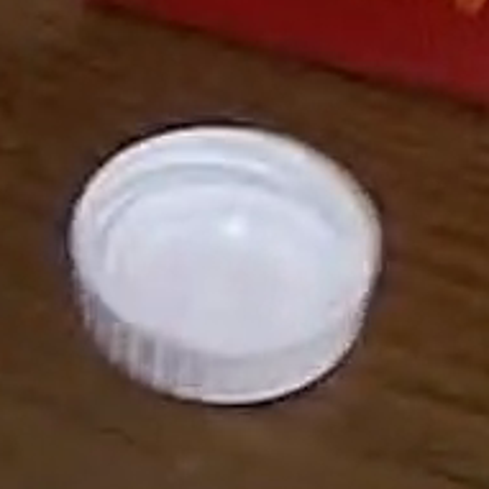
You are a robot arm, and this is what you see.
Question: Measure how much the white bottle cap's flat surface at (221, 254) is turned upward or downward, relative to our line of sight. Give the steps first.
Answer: Normal (right, down, forward): [0.05, -0.61, -0.79]
Result: Upward by 37°.

